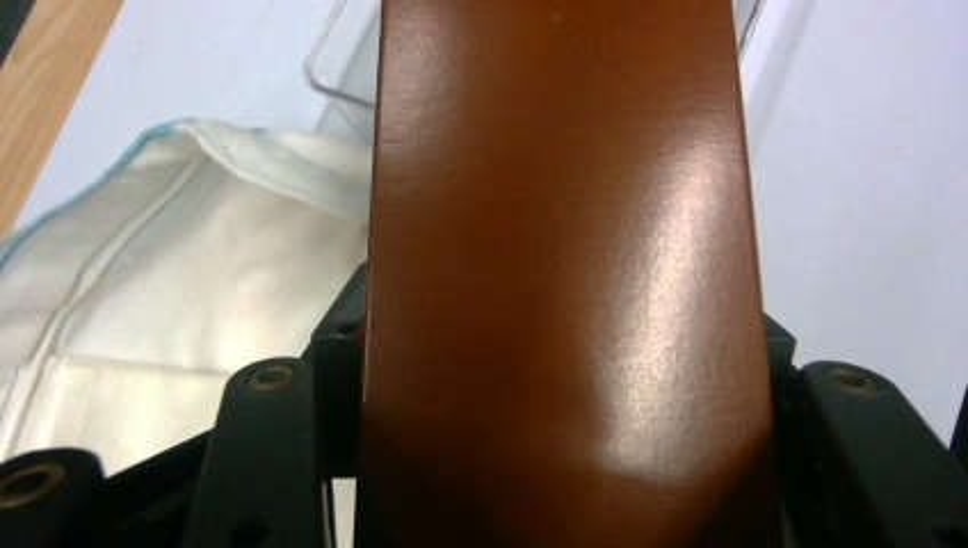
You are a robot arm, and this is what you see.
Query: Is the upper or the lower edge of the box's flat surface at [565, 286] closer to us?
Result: The lower edge
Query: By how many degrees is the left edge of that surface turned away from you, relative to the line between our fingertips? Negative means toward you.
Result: 1
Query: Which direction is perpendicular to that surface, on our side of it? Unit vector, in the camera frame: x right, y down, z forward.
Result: (-0.02, -0.17, -0.99)
